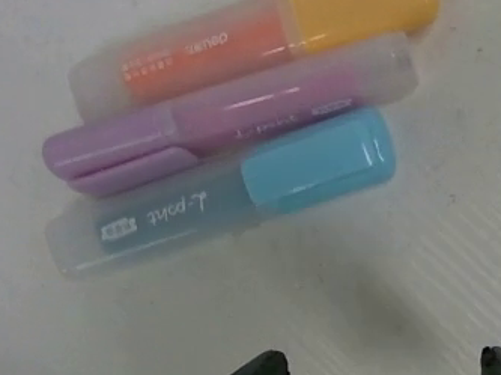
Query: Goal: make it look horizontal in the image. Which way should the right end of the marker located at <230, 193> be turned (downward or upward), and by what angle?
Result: Turn it down by 19 deg
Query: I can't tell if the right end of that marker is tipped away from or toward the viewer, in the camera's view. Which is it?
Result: Toward
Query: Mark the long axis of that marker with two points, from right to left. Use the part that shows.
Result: <390, 138> and <52, 255>
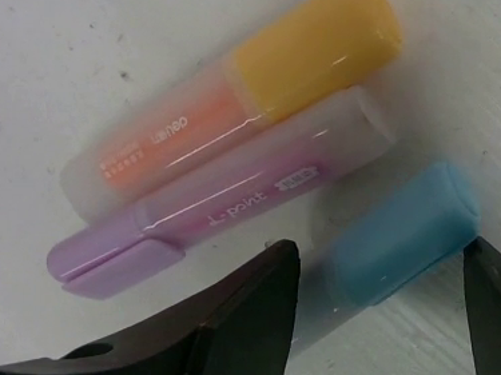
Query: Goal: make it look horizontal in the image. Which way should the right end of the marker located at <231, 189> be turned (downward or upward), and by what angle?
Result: Turn it down by 29 deg
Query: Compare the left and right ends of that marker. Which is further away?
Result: Left
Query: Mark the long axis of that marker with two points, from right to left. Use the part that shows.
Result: <378, 107> and <59, 287>
